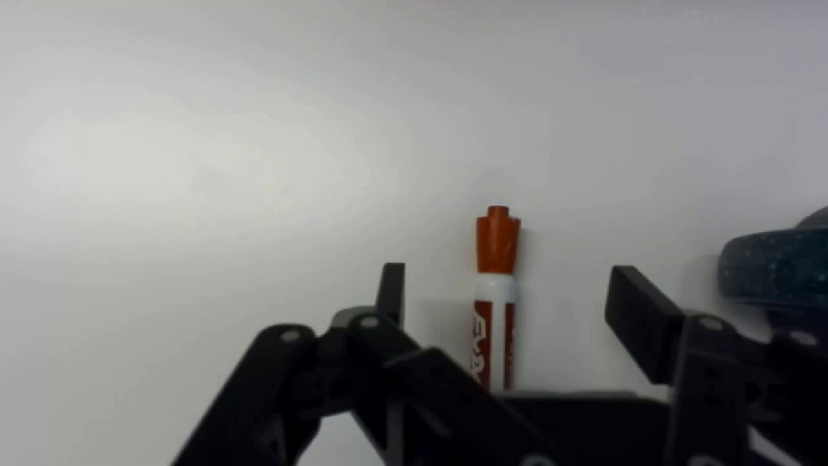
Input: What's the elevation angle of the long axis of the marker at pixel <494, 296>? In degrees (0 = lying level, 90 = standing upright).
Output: 4 degrees
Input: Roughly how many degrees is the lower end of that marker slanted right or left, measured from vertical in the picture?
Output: left by 3 degrees
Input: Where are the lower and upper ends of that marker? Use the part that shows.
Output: <488, 390> and <499, 206>
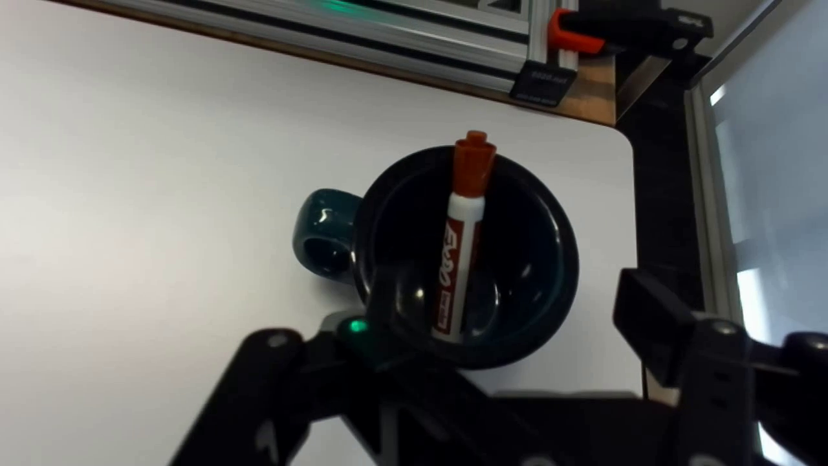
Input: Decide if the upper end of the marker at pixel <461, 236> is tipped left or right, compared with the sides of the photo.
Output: right
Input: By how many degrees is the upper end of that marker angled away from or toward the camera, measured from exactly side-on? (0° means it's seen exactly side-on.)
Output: toward by 26 degrees
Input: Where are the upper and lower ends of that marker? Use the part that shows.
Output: <481, 131> and <441, 340>
